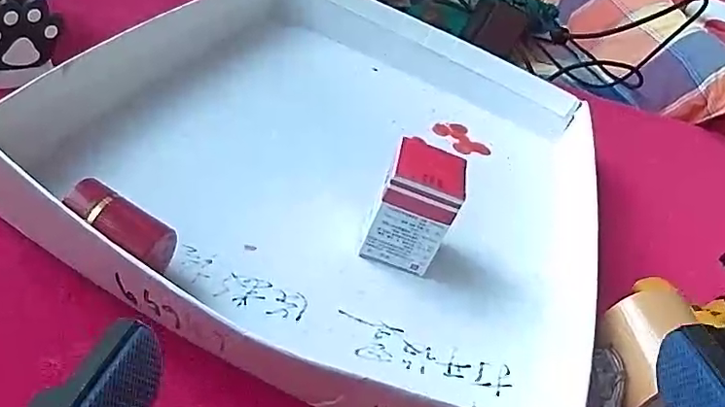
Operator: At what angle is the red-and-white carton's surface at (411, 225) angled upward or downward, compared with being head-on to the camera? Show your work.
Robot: Normal (right, down, forward): x=-0.17, y=0.58, z=-0.80
Result: 38° downward
